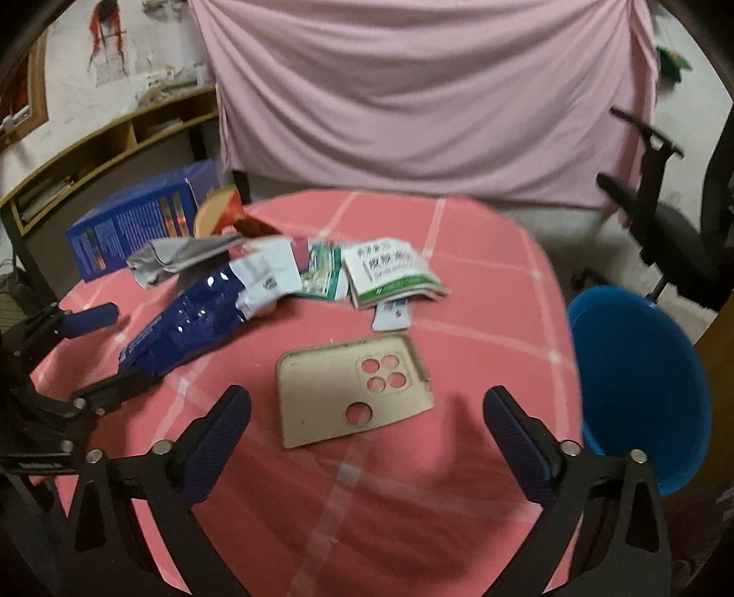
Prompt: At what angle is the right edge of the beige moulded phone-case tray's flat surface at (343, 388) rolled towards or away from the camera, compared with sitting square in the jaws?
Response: Away from the camera by 1 degree.

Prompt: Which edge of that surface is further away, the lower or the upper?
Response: The upper edge.

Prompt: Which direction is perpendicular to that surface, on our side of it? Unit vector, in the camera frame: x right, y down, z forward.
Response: (0.04, -0.69, -0.72)

